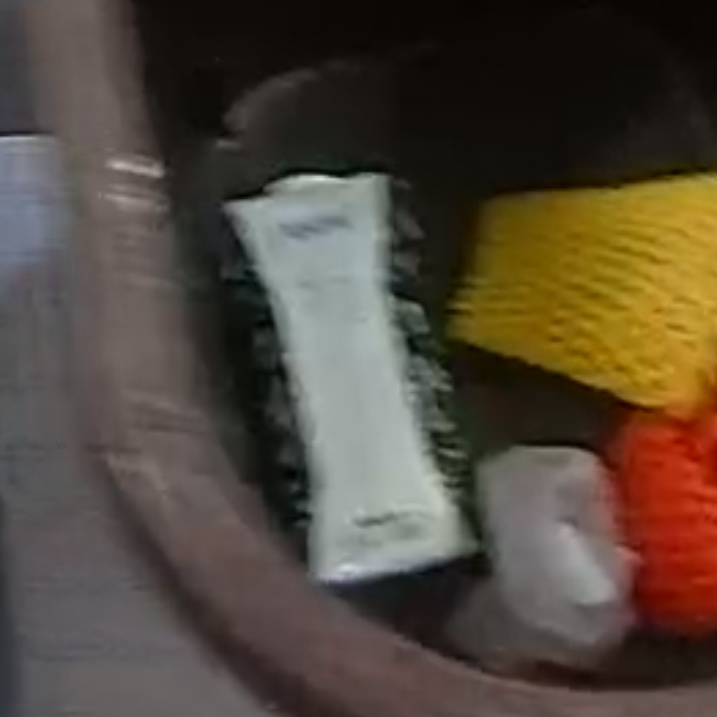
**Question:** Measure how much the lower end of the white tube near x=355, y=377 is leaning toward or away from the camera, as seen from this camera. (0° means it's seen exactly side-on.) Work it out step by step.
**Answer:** Ends: lower x=402, y=579; upper x=307, y=173
Axis, upper to lower (right, down, forward): x=0.22, y=0.95, z=-0.22
Result: 13° toward the camera

